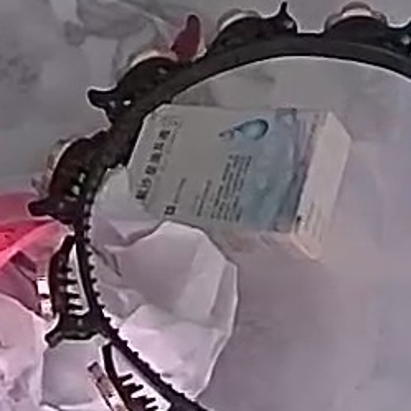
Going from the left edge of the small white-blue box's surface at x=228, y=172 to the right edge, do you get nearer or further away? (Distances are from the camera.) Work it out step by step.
Normal (right, down, forward): x=-0.42, y=-0.39, z=-0.82
Result: nearer
